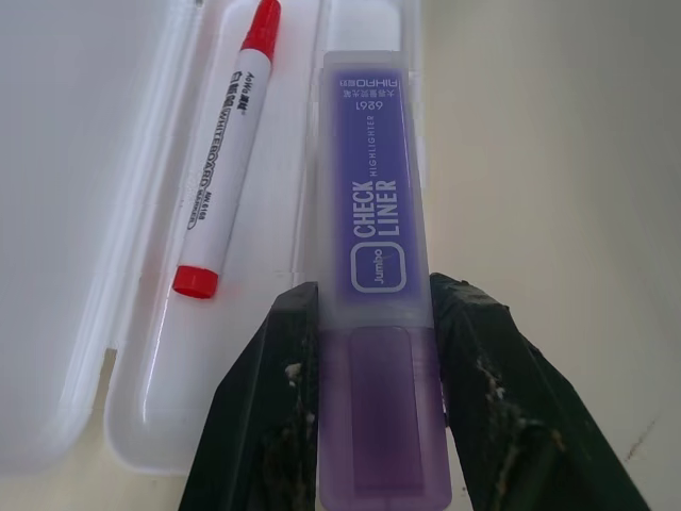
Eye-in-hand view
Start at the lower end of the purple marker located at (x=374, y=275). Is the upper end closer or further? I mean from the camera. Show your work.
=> Ends: upper (x=360, y=50); lower (x=388, y=510)
Axis, lower to upper (right, down, forward): (-0.03, -0.93, 0.38)
Result: further
